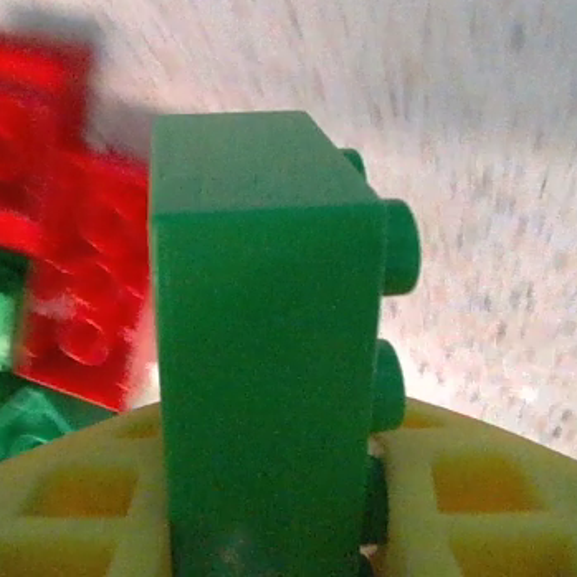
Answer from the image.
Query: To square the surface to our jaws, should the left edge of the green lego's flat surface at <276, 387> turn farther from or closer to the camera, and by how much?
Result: Turn it farther from the camera by 9°.
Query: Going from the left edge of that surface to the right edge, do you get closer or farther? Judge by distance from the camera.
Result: Farther.
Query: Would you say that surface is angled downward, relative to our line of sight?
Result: Yes.
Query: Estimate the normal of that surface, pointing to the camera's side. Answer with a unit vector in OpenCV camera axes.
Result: x=0.17, y=0.46, z=-0.87
